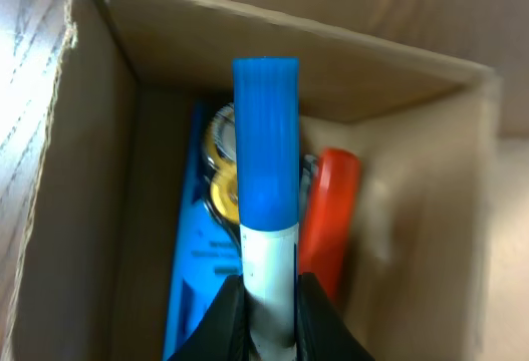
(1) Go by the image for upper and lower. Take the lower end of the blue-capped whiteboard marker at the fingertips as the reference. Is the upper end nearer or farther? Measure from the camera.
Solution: nearer
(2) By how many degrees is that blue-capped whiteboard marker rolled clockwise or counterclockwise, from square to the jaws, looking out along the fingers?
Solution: clockwise by 1 degree
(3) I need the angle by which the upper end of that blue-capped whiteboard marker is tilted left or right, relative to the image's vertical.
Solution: right by 1 degree
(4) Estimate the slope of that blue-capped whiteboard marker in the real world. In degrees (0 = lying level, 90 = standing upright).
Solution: 12 degrees
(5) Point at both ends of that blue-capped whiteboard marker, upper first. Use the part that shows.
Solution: <270, 57> and <267, 359>
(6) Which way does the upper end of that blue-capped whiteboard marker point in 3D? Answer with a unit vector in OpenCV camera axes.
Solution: x=0.01, y=-0.98, z=-0.22
